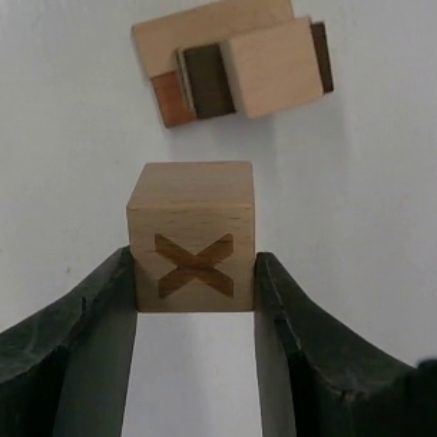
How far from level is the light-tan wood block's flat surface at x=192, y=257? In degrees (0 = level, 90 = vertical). 11 degrees
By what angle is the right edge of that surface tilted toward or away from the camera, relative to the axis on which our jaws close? 0 degrees
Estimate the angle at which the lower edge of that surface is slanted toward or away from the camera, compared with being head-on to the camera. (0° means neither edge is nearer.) Away from the camera by 28 degrees
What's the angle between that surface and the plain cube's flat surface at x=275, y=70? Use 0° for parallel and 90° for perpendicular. 13 degrees
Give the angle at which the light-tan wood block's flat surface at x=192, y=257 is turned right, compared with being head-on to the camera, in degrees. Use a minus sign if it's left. -3
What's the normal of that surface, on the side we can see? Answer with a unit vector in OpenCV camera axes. (-0.01, 0.40, -0.91)
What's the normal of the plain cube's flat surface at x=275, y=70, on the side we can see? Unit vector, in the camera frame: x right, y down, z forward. (0.16, 0.26, -0.95)
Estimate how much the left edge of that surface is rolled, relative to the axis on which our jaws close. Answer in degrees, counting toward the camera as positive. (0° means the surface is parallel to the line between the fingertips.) 9
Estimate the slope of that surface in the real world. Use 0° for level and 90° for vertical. 2 degrees
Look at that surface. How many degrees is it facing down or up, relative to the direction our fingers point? Up by 38 degrees
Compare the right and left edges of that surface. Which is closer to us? The left edge
